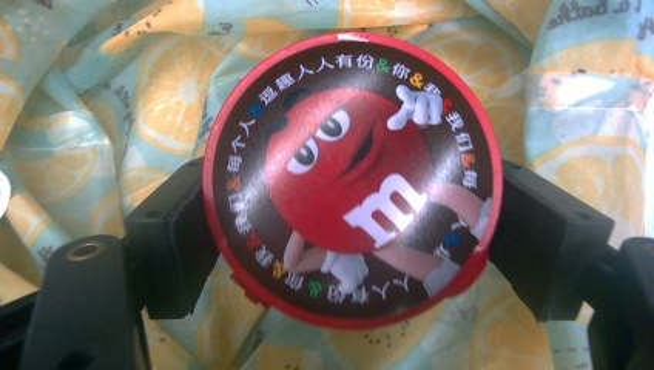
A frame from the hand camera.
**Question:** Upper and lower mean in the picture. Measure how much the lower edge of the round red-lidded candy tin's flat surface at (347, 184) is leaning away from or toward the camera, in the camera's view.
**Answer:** 5° toward the camera

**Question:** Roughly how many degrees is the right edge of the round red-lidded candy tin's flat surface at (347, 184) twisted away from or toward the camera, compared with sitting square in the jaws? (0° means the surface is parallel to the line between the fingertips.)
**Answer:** 1° toward the camera

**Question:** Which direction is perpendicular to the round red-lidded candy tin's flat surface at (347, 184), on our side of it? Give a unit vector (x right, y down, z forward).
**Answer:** (-0.02, -0.09, -1.00)

